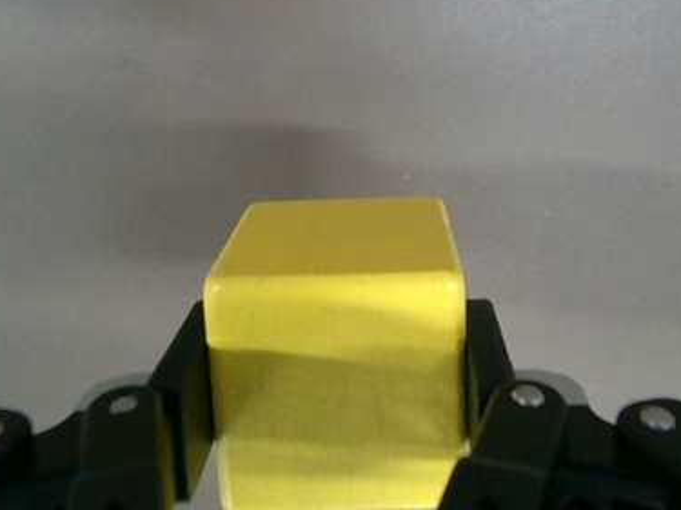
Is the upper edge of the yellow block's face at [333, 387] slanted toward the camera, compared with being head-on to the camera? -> yes
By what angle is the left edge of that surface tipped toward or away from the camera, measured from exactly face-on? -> away from the camera by 6°
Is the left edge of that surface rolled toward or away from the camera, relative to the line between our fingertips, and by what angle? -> away from the camera by 2°
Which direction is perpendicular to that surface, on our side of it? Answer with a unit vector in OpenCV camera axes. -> x=-0.08, y=0.31, z=-0.95
